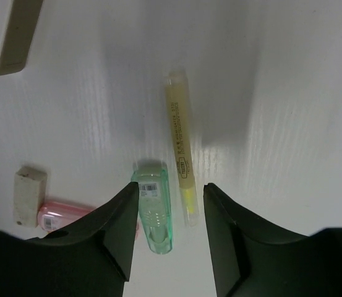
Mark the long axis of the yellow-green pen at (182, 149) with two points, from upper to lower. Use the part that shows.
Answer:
(172, 71) and (192, 226)
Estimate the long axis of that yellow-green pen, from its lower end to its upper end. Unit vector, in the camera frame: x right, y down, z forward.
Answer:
(-0.13, -0.90, -0.40)
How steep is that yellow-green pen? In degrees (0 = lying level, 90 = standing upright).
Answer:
1 deg
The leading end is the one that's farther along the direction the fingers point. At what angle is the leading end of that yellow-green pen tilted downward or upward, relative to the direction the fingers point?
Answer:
66 deg upward
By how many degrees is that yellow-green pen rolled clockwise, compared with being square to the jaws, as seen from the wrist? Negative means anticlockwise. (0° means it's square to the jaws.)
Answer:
-8
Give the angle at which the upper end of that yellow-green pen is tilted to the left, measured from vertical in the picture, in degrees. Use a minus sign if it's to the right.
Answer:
7
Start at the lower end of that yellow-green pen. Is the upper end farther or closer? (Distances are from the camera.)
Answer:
closer
